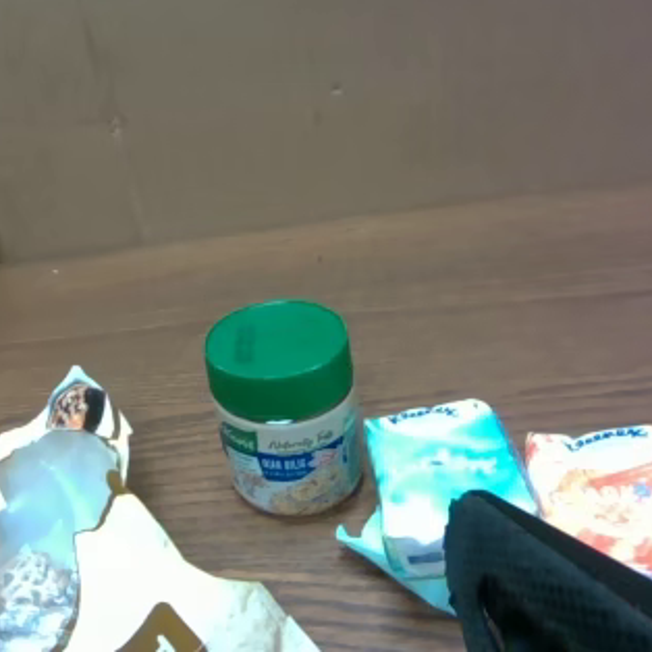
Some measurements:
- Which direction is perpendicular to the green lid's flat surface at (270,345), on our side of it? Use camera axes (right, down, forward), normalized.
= (-0.09, -0.83, -0.55)
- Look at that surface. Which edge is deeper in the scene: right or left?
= left
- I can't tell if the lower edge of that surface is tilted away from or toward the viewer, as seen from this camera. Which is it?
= toward
